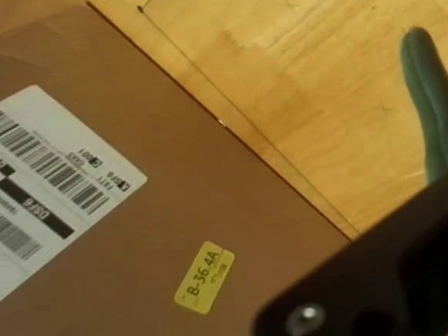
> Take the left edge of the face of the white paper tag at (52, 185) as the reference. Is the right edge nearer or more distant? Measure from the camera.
More distant
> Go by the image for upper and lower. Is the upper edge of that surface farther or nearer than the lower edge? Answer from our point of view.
Farther
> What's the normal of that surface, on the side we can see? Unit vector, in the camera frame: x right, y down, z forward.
[0.39, -0.43, -0.81]
